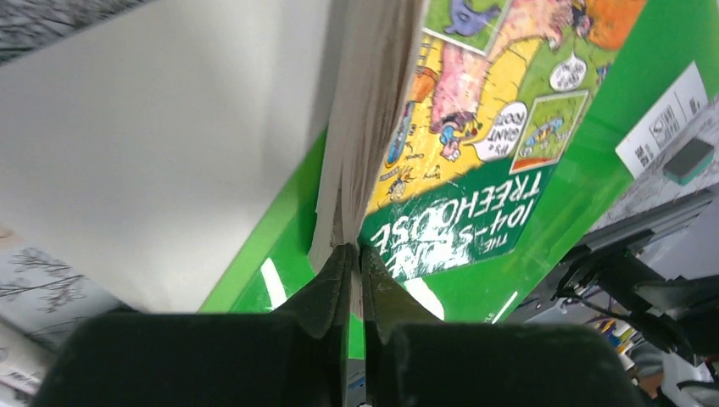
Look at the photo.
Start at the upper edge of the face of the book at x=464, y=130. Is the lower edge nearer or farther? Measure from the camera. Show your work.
Normal (right, down, forward): [0.44, 0.52, -0.73]
Result: farther
